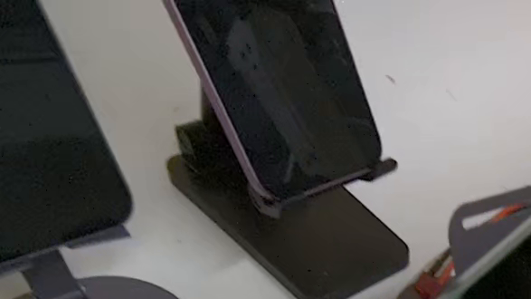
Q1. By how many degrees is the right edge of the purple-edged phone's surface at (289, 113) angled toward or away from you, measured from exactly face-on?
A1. 28° away from me

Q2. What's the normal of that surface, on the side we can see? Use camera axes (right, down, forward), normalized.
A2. (0.43, -0.05, -0.90)

